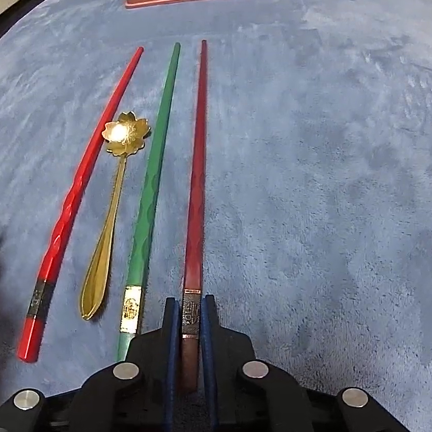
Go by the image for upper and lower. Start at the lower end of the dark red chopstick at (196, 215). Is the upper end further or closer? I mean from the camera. Further.
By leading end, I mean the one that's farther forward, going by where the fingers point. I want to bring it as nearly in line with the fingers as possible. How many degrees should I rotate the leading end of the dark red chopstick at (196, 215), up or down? Turn it 45° down.
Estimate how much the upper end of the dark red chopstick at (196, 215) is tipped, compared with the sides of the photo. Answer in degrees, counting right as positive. 3
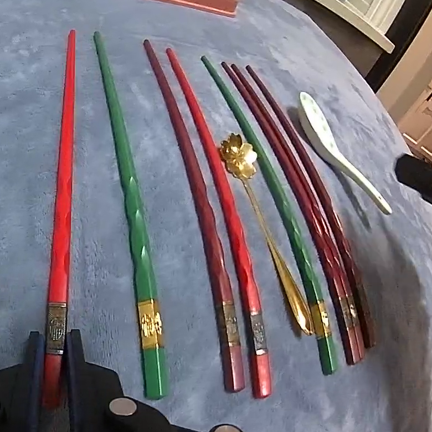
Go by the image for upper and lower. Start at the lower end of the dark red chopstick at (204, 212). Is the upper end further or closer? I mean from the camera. Further.
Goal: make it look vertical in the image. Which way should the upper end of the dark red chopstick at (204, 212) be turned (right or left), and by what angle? Turn it 14° right.
